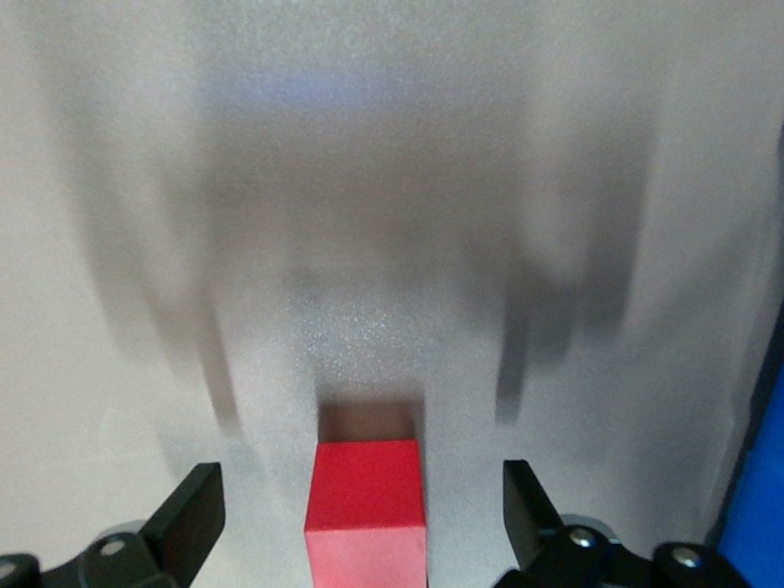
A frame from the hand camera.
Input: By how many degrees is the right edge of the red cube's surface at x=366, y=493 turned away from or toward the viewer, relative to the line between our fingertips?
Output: 1° toward the viewer
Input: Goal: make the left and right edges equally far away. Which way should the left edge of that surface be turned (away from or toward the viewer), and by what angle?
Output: turn it 5° toward the viewer
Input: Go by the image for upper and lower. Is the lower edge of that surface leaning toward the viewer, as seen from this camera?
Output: yes
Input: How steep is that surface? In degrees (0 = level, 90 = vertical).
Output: 85°
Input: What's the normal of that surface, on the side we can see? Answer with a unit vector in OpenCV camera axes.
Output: (-0.03, -0.93, -0.36)
